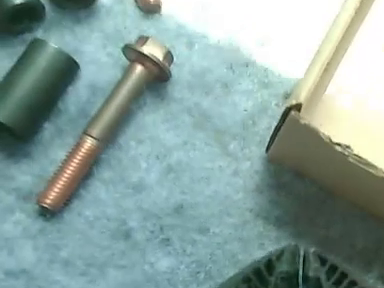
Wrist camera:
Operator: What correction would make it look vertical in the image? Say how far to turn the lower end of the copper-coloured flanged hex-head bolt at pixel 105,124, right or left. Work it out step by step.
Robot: Ends: lower 44,211; upper 161,43
Result: turn it 35° right
